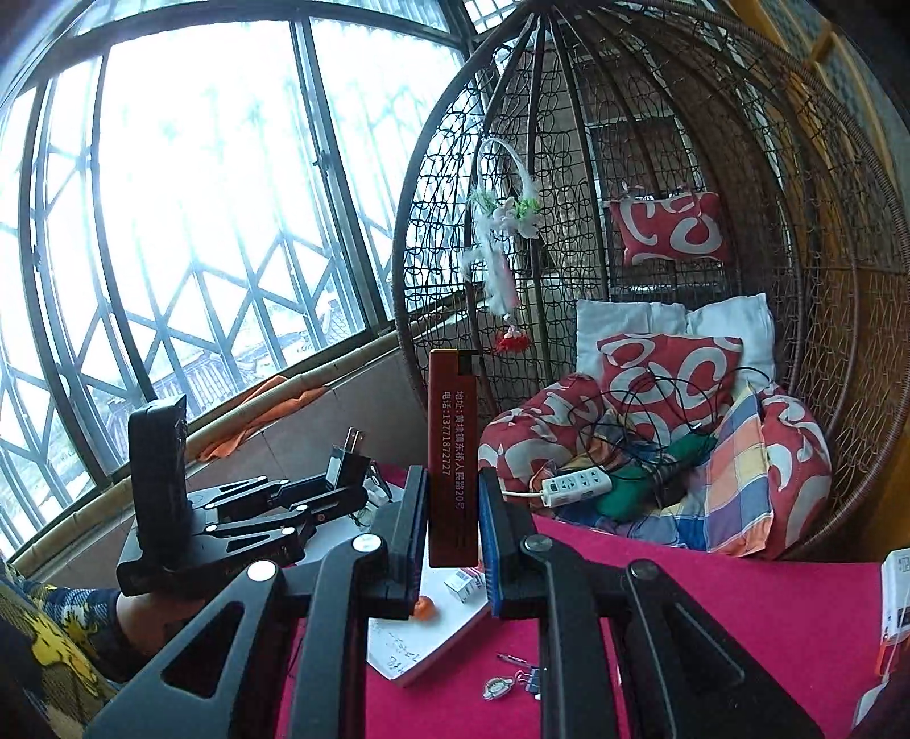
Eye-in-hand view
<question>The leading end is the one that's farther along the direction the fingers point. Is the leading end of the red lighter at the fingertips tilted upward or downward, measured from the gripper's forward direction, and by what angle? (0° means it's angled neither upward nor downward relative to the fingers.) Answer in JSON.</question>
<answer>{"direction": "up", "degrees": 67}</answer>
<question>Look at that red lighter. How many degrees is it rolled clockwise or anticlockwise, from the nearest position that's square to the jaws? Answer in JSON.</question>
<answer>{"direction": "anticlockwise", "degrees": 1}</answer>
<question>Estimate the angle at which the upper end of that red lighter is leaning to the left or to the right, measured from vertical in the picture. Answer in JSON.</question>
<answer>{"direction": "left", "degrees": 1}</answer>
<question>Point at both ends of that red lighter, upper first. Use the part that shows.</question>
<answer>(451, 349) and (454, 567)</answer>
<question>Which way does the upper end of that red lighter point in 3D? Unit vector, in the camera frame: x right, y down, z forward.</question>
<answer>x=-0.01, y=-0.98, z=0.17</answer>
